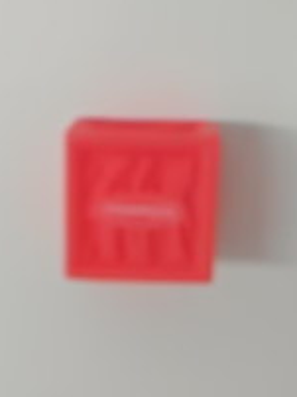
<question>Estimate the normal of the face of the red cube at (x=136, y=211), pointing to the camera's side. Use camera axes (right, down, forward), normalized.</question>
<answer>(0.02, 0.10, -0.99)</answer>
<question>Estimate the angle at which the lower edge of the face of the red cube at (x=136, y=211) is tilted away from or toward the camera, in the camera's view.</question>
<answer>7 degrees away from the camera</answer>
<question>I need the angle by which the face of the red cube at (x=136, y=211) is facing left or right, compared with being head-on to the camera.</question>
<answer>0 degrees</answer>
